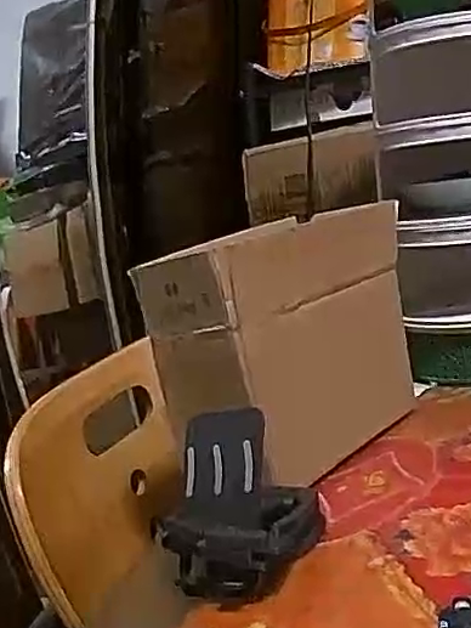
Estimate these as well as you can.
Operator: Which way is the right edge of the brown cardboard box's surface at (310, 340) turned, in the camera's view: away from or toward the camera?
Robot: away from the camera
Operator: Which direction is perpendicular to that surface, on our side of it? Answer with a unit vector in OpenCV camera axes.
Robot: [0.68, -0.02, -0.73]
